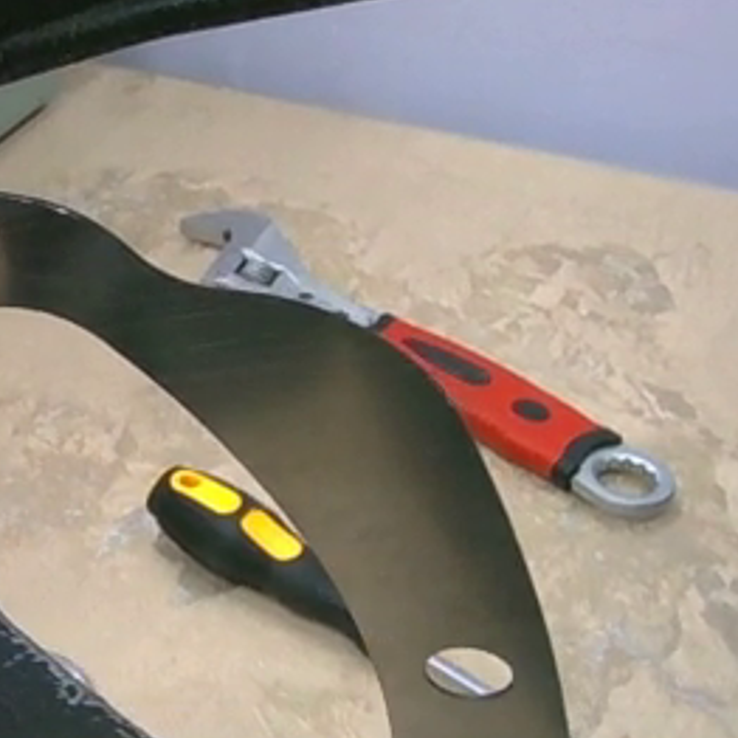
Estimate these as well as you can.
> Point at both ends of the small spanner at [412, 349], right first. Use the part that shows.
[667, 505] and [188, 212]
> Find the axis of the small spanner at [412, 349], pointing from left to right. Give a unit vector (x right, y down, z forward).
(0.69, 0.47, -0.55)
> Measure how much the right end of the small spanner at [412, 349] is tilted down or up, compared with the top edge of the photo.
Down by 31 deg.
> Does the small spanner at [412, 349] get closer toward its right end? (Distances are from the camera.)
Yes.
